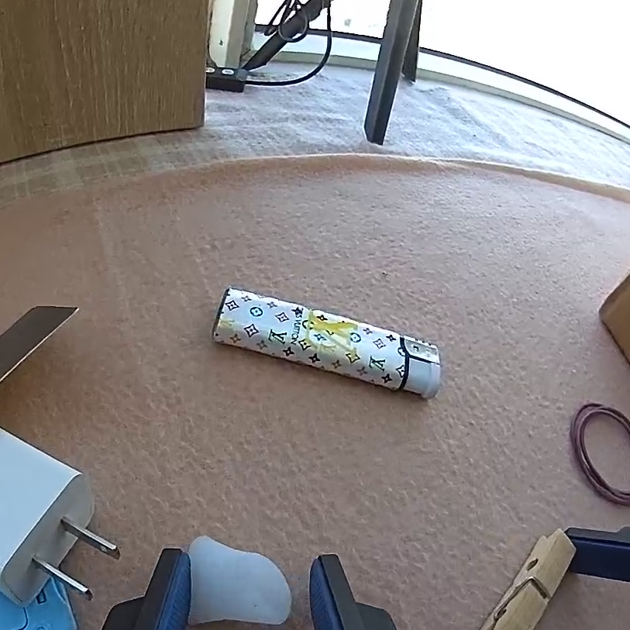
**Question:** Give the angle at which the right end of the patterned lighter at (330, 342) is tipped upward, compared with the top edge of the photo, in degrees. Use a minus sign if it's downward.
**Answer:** -17

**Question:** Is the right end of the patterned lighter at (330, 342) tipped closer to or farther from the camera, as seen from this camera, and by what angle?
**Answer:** 7 deg farther

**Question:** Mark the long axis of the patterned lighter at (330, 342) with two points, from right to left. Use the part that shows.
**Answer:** (441, 378) and (218, 311)

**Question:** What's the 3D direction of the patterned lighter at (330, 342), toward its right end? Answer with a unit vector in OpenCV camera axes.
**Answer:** (0.96, 0.28, 0.07)

